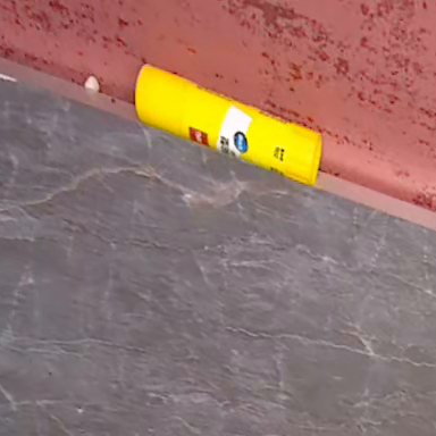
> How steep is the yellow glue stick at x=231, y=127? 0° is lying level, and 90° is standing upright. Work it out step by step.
Ends: right x=319, y=161; left x=136, y=91
Axis, left to right (right, down, forward): x=0.94, y=0.23, z=-0.24
Up: x=0.04, y=-0.77, z=-0.64
Result: 1°.
